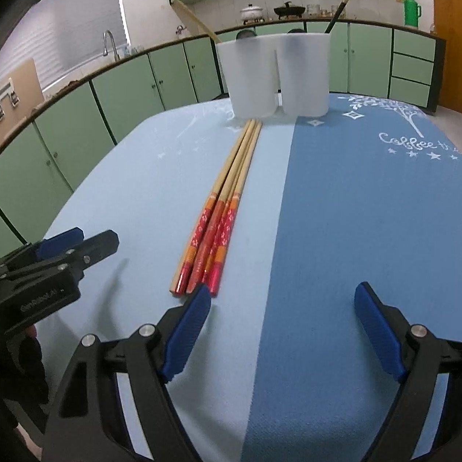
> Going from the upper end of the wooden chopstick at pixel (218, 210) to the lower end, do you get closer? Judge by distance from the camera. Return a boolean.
true
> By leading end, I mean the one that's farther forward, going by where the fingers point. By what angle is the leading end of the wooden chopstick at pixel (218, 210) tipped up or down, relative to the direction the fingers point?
36 deg up
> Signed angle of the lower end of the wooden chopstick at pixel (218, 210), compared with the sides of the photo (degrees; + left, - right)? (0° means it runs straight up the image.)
21
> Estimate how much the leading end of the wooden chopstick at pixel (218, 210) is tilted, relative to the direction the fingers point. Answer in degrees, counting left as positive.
-6
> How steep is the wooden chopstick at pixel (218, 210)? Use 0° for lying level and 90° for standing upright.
1 deg
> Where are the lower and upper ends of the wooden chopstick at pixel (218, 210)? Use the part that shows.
(190, 294) and (252, 128)
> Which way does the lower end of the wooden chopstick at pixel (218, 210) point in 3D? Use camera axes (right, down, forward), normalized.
[-0.23, 0.78, -0.59]
